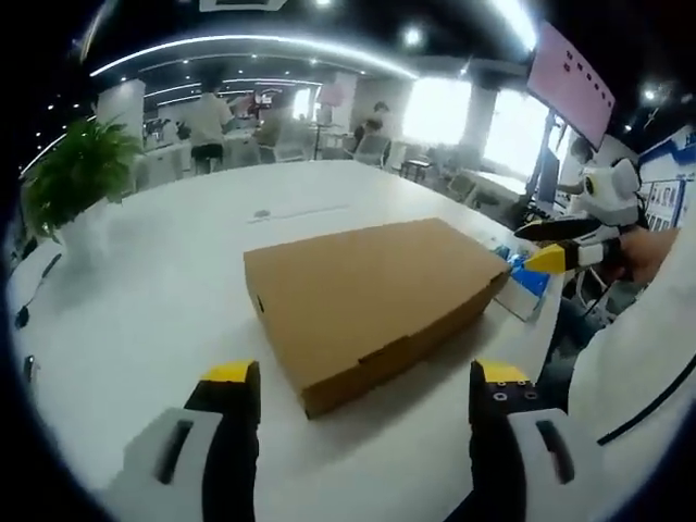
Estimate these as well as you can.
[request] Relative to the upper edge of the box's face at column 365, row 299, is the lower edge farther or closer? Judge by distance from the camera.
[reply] Closer
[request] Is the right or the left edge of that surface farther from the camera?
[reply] Right
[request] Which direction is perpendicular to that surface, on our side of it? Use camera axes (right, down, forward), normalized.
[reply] [0.11, -0.81, -0.57]
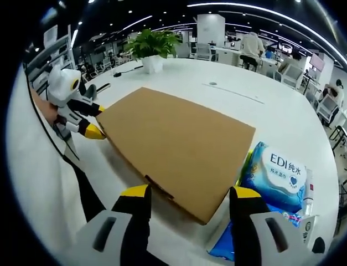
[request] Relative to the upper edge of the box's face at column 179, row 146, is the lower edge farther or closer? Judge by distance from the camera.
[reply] Closer
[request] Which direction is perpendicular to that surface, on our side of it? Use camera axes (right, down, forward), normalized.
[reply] [-0.13, -0.69, -0.71]
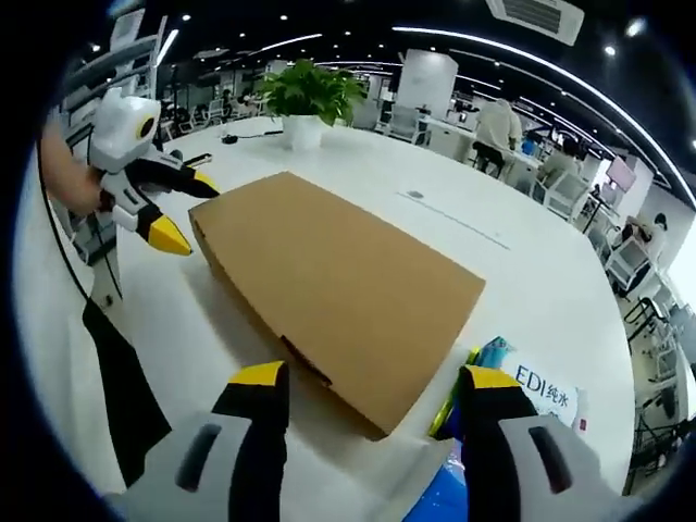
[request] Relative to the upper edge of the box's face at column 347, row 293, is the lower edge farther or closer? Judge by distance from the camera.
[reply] Closer
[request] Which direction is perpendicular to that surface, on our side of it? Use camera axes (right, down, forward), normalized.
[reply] [0.08, -0.74, -0.67]
